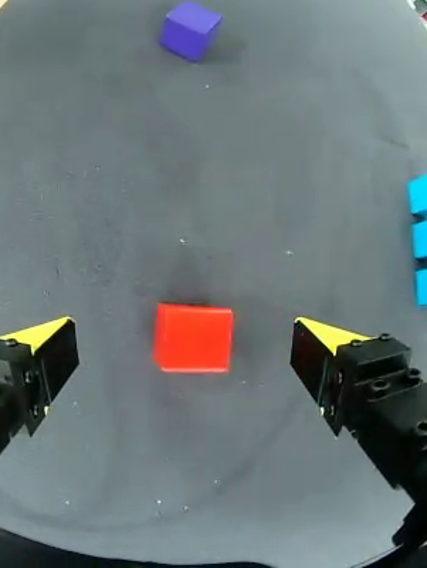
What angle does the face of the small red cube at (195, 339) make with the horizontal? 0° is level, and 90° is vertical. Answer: 1 degree
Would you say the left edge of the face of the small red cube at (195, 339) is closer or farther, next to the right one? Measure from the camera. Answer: closer
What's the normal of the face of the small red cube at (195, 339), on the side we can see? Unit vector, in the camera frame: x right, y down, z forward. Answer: (0.30, -0.01, -0.95)
